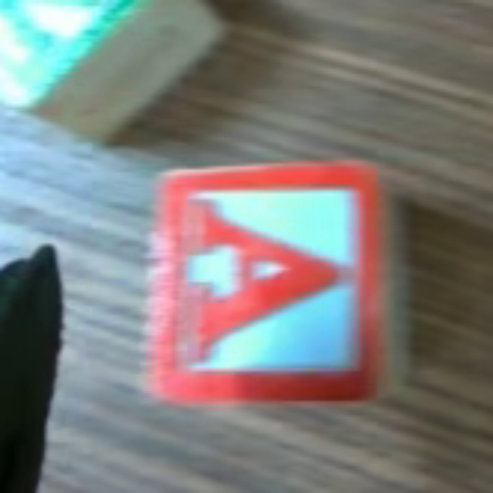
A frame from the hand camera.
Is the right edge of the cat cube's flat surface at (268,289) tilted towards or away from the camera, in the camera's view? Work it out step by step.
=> Normal (right, down, forward): [-0.24, -0.06, -0.97]
Result: towards
